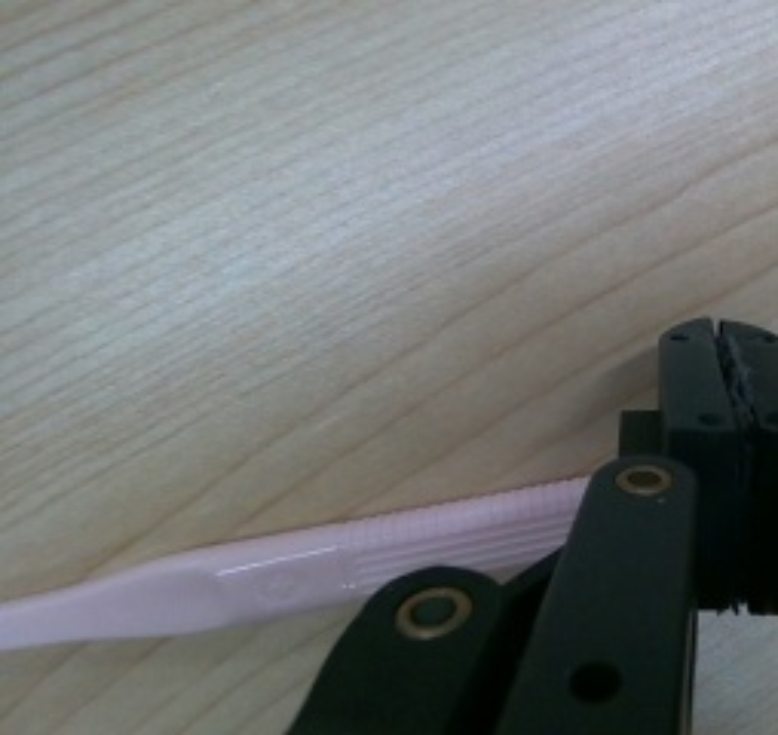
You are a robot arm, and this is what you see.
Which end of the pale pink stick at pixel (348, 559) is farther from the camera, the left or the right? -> The left end.
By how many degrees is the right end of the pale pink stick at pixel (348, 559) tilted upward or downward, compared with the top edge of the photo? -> 12 degrees upward.
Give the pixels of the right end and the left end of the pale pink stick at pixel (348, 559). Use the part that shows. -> (592, 507) and (1, 634)
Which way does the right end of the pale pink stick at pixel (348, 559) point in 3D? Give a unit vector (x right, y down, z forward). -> (0.96, -0.18, -0.21)
